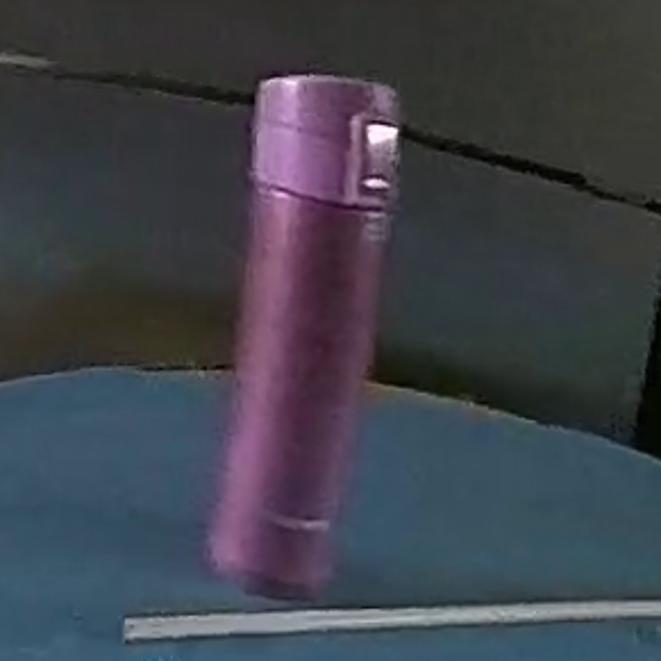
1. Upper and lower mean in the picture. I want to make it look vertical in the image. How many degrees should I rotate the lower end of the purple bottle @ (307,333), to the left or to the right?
Turn it to the right by 8°
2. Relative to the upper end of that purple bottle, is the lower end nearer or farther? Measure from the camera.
Farther
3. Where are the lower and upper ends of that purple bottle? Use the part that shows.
(260,591) and (333,74)
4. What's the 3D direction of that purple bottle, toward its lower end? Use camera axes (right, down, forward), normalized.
x=-0.20, y=0.95, z=0.24
